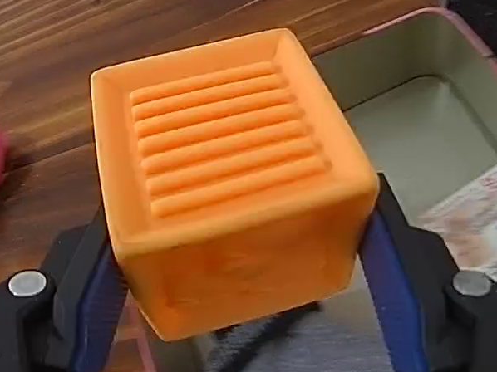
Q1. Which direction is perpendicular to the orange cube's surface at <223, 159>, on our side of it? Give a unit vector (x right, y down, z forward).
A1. [-0.05, -0.61, -0.79]

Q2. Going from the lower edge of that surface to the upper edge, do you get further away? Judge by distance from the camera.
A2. Yes

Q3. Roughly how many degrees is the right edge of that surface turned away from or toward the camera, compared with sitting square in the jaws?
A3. Toward by 3 degrees

